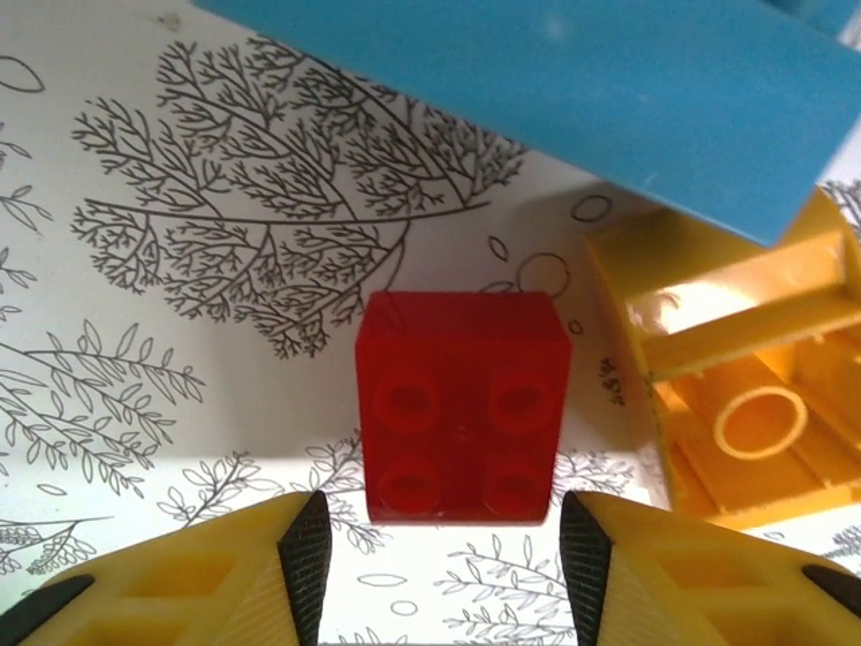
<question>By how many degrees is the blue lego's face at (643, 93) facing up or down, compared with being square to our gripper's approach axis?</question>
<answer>1° down.</answer>
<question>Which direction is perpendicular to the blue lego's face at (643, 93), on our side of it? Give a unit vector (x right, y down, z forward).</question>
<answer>x=-0.03, y=0.45, z=-0.89</answer>
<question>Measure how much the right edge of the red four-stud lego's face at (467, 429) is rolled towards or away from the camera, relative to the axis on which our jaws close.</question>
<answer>1° away.</answer>
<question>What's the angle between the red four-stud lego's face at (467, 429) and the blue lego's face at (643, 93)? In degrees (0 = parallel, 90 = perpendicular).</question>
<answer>3°.</answer>
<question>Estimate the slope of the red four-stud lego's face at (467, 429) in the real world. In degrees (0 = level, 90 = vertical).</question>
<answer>1°.</answer>
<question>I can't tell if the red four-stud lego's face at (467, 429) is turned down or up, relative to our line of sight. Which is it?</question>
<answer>Down.</answer>
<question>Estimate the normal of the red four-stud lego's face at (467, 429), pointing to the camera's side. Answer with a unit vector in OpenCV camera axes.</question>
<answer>x=0.00, y=0.41, z=-0.91</answer>
